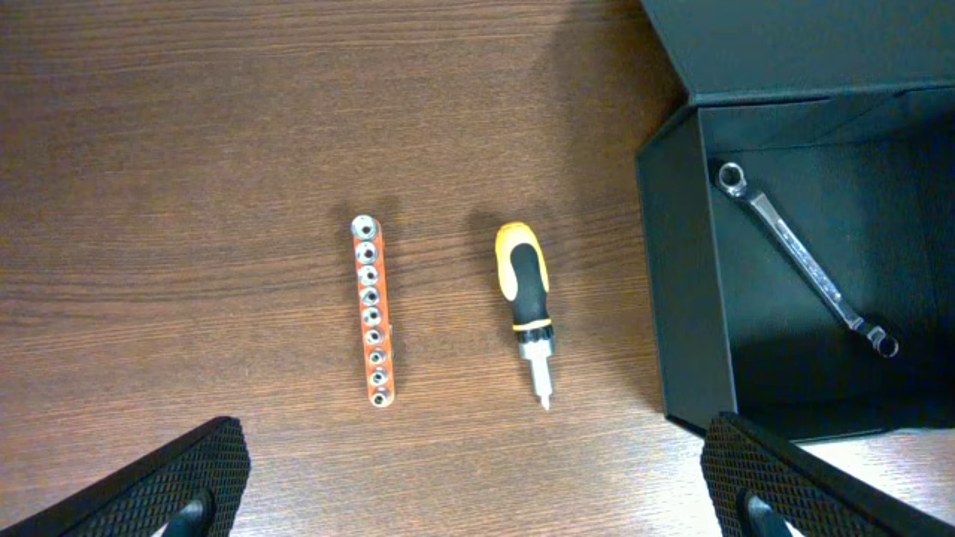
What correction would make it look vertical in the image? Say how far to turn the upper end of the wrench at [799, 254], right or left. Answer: turn it 40° right
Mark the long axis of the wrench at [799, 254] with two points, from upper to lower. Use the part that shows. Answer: [723, 163] and [886, 360]
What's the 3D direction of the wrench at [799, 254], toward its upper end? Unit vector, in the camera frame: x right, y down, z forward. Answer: [-0.63, -0.78, 0.04]
